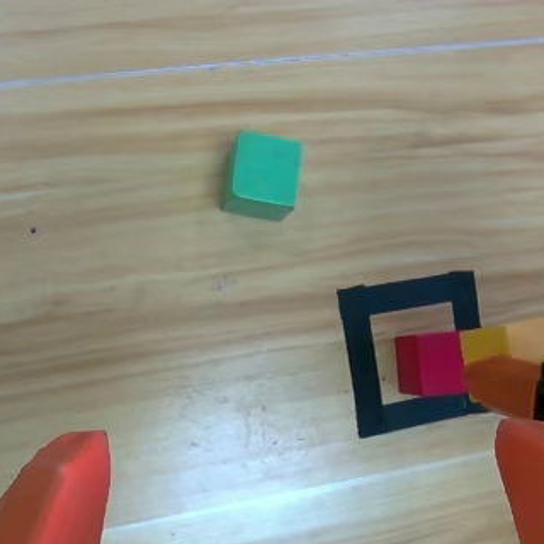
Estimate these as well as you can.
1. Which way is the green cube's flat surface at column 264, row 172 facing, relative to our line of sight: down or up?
Up
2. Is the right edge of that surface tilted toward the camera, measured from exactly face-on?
Nope
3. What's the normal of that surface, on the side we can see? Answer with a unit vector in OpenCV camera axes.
(0.19, -0.13, -0.97)
